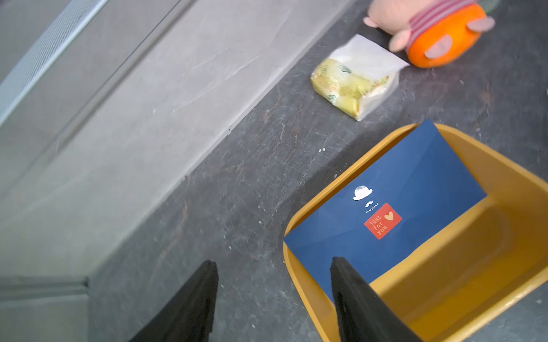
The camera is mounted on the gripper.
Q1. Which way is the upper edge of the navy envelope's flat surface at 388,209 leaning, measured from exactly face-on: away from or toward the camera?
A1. toward

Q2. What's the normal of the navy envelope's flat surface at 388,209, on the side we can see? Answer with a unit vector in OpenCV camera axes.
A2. x=-0.09, y=0.11, z=-0.99

